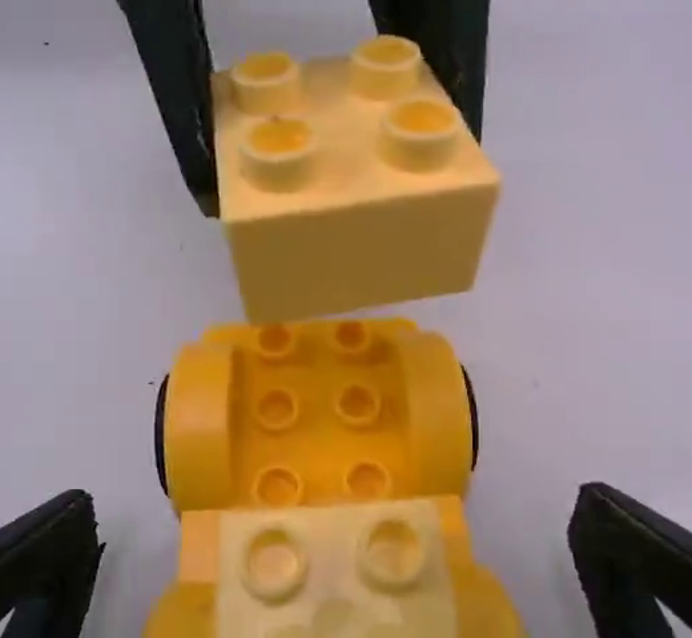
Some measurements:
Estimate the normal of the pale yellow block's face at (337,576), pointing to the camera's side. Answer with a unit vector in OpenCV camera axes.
[0.02, -0.62, -0.78]
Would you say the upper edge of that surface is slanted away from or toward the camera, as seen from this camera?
away from the camera
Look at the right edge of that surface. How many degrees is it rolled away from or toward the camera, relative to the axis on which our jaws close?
away from the camera by 1 deg
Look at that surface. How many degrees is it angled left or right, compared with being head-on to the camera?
0 deg
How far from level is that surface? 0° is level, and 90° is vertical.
2 deg
